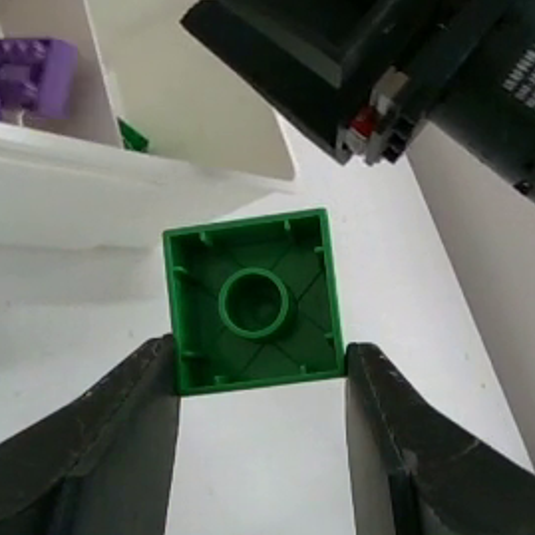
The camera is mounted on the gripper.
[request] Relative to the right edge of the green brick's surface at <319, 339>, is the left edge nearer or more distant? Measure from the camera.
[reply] more distant
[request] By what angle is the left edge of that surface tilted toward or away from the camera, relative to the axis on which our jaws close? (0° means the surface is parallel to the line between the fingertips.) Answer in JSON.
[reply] {"direction": "away", "degrees": 9}
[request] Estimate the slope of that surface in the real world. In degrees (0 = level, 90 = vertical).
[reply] 65°
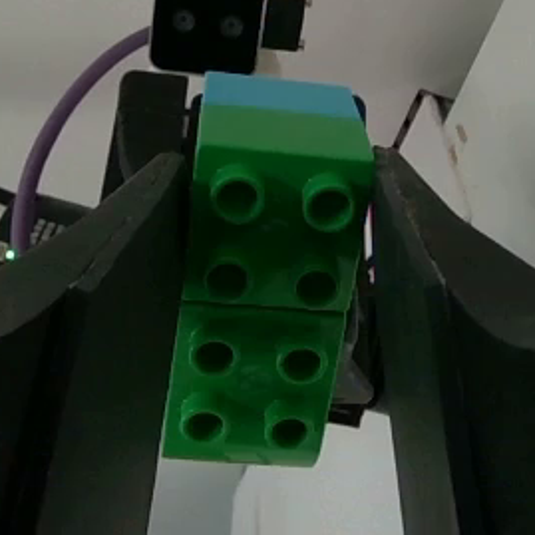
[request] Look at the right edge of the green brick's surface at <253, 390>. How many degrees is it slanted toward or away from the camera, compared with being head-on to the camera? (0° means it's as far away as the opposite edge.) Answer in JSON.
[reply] {"direction": "none", "degrees": 0}
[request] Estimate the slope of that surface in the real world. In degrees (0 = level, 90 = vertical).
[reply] 90°
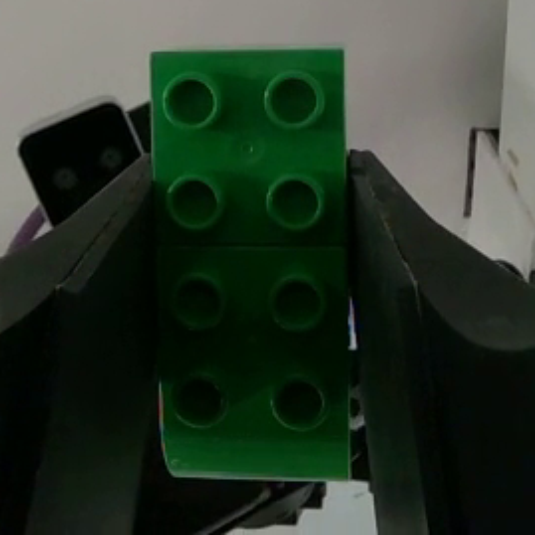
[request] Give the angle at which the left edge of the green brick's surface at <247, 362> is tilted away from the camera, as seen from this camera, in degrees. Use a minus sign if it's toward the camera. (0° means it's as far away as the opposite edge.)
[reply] 8
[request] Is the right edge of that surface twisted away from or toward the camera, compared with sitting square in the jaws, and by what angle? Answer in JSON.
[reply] {"direction": "toward", "degrees": 4}
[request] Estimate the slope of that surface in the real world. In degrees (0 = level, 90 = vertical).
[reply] 87°
